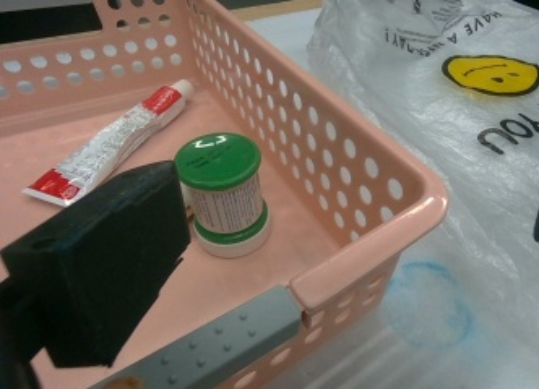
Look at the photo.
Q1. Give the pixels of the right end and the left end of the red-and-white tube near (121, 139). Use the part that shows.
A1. (189, 83) and (41, 204)

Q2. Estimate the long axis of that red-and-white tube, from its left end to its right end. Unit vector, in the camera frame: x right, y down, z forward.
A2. (0.45, -0.70, 0.56)

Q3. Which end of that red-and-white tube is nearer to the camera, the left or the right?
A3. Left.

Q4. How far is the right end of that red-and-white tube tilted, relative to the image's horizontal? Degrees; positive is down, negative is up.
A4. -39

